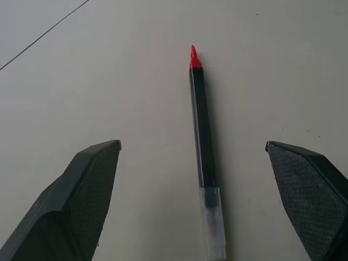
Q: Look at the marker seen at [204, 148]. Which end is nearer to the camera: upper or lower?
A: Lower
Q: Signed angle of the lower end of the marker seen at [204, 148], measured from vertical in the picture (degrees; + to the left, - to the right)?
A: -6
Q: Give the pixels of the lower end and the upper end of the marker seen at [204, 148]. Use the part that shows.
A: [216, 259] and [192, 45]
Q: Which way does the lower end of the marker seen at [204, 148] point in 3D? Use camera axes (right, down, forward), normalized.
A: (0.04, 0.89, -0.45)
